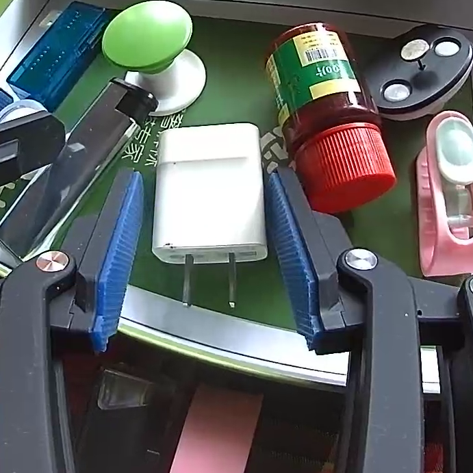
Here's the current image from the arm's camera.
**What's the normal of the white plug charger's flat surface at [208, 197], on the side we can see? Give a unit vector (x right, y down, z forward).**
(-0.04, -0.26, -0.97)

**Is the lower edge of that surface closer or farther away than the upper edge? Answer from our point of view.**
closer

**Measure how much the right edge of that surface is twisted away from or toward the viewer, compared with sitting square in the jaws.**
7 degrees toward the viewer

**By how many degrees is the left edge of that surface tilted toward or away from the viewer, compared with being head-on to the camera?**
6 degrees away from the viewer

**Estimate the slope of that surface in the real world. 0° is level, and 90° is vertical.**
4 degrees

